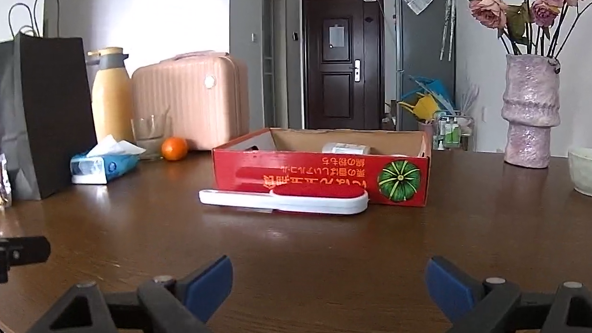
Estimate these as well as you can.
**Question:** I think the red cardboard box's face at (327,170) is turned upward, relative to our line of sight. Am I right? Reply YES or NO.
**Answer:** NO

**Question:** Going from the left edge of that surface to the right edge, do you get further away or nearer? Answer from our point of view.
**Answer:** Nearer.

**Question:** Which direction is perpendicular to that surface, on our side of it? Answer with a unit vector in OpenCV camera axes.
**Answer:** [-0.32, 0.27, -0.91]

